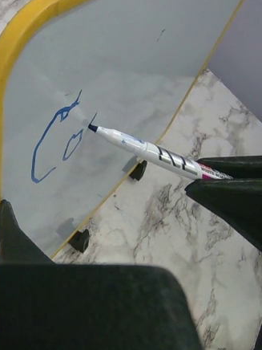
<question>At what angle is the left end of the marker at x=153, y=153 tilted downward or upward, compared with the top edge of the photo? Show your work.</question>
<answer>Ends: left x=88, y=126; right x=228, y=184
Result: up by 23°</answer>
